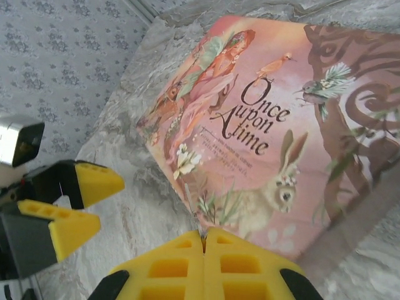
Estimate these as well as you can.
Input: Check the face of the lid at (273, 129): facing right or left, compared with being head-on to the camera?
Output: left
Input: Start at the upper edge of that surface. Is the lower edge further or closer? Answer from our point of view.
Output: closer
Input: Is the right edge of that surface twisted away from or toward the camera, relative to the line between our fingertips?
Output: toward
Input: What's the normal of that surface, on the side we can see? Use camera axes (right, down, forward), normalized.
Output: (-0.62, -0.41, -0.67)
